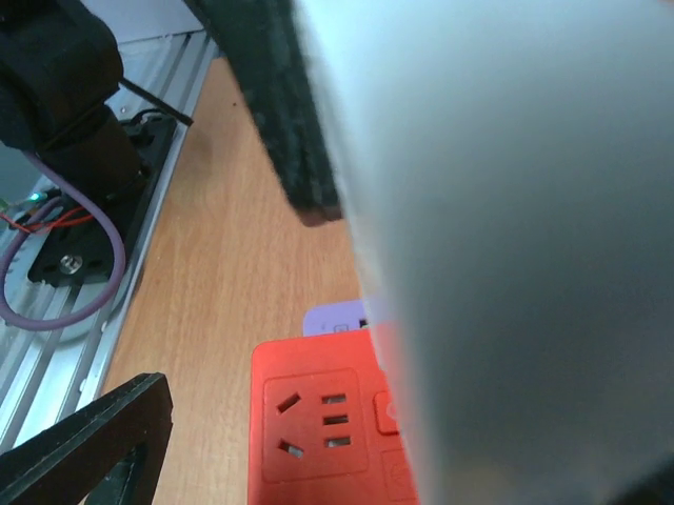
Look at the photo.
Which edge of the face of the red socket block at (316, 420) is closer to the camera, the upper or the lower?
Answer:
lower
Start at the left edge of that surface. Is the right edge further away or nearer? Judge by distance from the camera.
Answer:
nearer
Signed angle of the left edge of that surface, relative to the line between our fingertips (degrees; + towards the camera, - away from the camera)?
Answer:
-6
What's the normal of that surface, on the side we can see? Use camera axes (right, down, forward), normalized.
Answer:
[-0.11, -0.61, -0.79]
